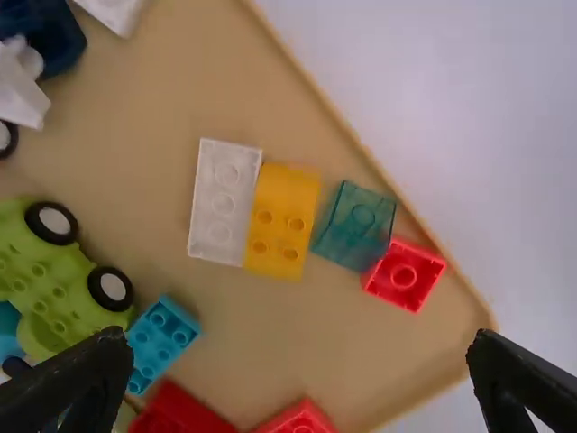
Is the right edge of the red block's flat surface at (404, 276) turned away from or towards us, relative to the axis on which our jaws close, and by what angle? Towards us by 6°.
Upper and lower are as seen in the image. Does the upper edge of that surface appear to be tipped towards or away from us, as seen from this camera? Towards us.
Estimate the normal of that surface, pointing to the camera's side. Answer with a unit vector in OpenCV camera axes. x=-0.13, y=0.23, z=-0.96
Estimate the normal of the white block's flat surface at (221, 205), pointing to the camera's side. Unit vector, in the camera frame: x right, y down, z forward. x=-0.11, y=0.24, z=-0.96
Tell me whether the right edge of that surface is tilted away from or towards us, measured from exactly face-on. Towards us.
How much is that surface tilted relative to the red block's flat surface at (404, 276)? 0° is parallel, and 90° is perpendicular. 1°.
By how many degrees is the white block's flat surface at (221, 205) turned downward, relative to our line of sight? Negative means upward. 13
